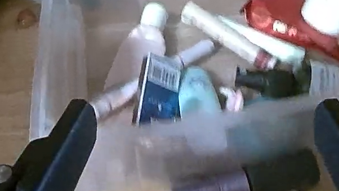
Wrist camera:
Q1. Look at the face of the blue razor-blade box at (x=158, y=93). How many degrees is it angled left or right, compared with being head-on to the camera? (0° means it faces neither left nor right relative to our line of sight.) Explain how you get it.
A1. Normal (right, down, forward): [0.51, -0.20, -0.84]
Result: right by 30°

